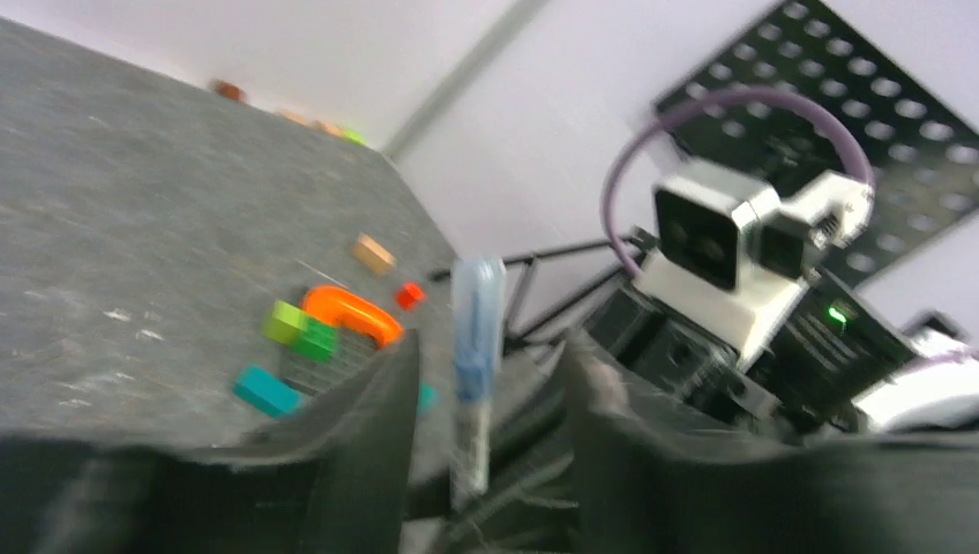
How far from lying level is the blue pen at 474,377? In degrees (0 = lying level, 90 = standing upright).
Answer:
48°
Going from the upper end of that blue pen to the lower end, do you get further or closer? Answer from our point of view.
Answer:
further
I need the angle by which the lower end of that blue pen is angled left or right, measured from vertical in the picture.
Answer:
3° left
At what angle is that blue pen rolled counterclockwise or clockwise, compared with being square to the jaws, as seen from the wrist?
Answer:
4° clockwise
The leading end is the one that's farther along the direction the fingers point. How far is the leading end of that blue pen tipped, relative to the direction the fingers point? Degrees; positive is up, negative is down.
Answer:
66
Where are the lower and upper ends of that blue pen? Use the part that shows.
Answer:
468,508 and 480,258
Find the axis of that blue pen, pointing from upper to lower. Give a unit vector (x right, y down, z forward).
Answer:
(-0.05, 0.89, 0.45)
